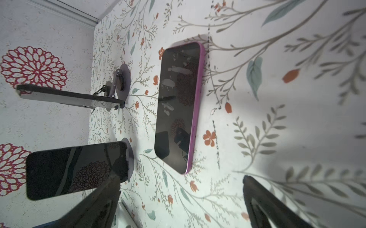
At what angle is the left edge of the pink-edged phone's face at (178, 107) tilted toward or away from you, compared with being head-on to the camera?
away from me by 47°

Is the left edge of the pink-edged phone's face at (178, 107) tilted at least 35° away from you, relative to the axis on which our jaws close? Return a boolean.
true

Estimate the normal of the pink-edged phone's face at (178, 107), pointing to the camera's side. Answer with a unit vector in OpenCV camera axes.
x=-0.71, y=0.03, z=-0.71

